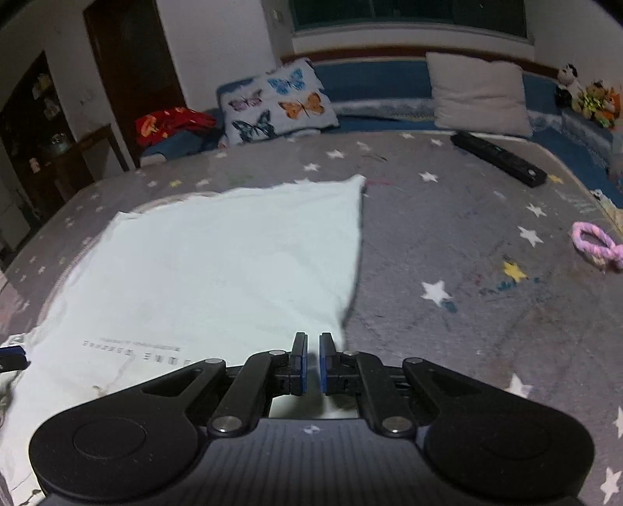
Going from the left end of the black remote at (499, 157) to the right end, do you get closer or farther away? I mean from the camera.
closer

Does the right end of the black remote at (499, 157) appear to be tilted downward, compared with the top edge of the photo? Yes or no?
yes

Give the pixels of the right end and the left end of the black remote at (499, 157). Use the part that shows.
(544, 184) and (451, 134)

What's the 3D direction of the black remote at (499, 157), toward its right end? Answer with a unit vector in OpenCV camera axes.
(0.33, 0.57, -0.75)

